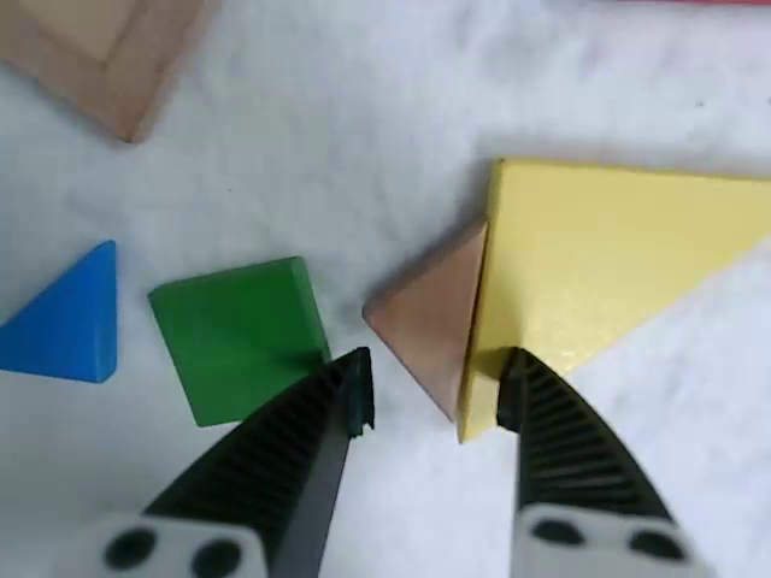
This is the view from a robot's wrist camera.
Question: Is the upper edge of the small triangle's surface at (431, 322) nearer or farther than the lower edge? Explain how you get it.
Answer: Normal (right, down, forward): (-0.02, 0.34, -0.94)
Result: Nearer

